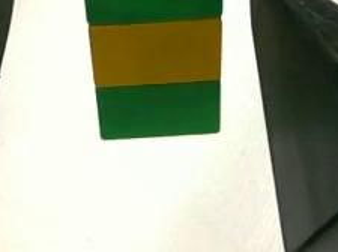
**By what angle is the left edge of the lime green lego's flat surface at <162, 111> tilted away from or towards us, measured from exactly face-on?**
away from us by 1 degree

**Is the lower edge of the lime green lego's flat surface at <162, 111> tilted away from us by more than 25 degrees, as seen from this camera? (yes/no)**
yes

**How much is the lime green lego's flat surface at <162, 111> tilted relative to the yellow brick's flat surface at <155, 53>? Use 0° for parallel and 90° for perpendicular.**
1 degree

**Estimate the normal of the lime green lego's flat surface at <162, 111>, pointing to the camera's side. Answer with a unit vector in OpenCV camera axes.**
(0.00, 0.75, -0.66)

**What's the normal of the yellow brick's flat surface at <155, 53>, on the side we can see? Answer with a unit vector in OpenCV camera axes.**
(0.01, 0.74, -0.67)

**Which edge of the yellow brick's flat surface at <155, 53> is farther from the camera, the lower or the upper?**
the lower edge

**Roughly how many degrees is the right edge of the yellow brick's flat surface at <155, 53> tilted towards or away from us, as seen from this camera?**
towards us by 1 degree

